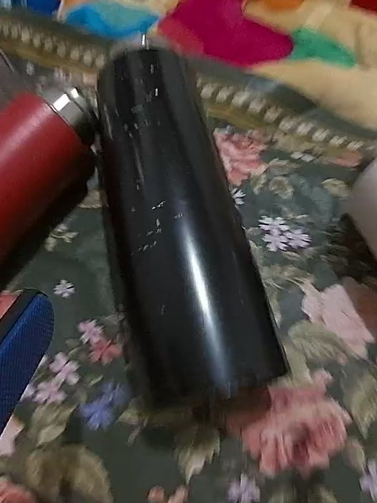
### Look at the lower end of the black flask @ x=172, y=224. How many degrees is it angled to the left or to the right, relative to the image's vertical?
14 degrees to the right

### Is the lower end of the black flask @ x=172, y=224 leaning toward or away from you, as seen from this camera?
toward me

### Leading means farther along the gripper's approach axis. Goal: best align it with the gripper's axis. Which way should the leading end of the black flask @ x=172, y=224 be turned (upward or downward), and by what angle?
turn it 44 degrees downward

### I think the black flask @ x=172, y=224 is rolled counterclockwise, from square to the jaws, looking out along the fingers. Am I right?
yes

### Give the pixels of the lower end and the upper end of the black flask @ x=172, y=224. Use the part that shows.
x=222, y=406 and x=130, y=40

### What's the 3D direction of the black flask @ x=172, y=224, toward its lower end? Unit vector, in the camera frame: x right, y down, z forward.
[0.24, 0.90, -0.37]

